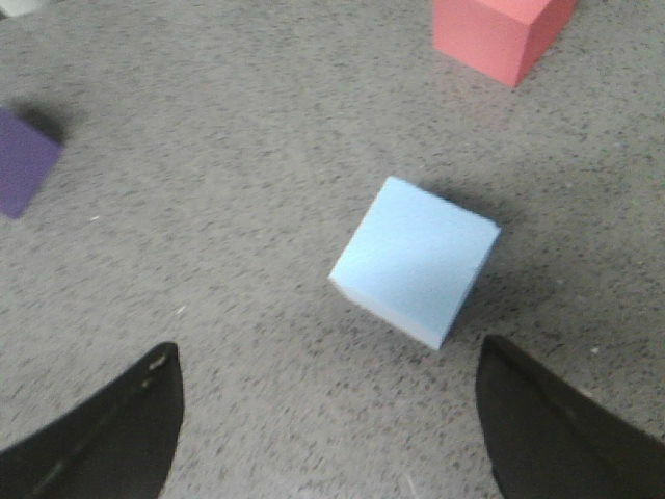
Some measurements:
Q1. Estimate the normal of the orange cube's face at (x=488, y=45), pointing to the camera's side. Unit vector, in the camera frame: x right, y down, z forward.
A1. (-0.62, 0.77, -0.11)

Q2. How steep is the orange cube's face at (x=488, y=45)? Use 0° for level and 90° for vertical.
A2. 90°.

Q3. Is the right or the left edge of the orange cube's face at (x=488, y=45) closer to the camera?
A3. Right.

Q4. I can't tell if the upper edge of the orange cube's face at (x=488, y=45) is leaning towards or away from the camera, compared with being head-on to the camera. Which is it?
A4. Towards.

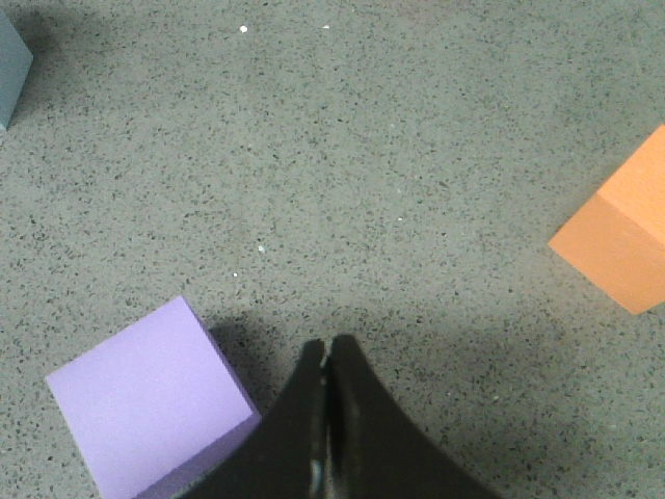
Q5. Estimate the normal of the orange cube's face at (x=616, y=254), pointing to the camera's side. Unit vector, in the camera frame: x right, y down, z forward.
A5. (-0.72, 0.63, -0.29)

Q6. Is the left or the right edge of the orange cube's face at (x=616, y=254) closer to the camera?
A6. Right.

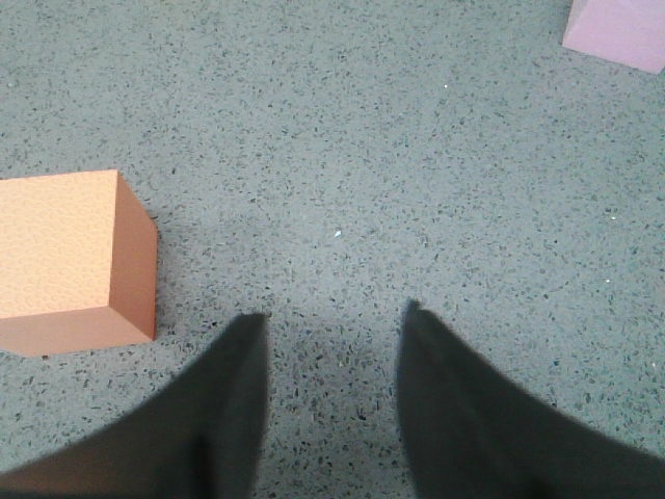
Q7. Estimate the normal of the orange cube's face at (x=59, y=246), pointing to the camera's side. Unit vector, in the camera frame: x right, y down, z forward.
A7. (0.05, -0.40, -0.92)

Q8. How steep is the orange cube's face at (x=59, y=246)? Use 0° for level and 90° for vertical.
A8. 2°.

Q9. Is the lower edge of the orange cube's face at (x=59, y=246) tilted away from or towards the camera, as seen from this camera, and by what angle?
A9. 26° towards.

